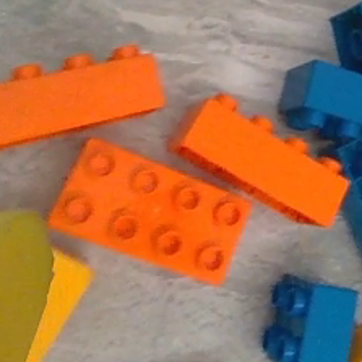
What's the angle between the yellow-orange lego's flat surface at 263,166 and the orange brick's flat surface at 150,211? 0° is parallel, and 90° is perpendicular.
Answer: 0 degrees.
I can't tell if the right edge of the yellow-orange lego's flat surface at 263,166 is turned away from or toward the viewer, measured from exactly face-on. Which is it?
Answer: Away.
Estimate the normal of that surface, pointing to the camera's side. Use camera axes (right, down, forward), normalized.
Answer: [0.19, 0.02, -0.98]
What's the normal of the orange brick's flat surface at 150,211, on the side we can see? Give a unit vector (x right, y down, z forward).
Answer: [0.18, 0.03, -0.98]
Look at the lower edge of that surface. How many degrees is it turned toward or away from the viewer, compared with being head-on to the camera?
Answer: 4 degrees away.
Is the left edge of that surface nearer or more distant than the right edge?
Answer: Nearer.
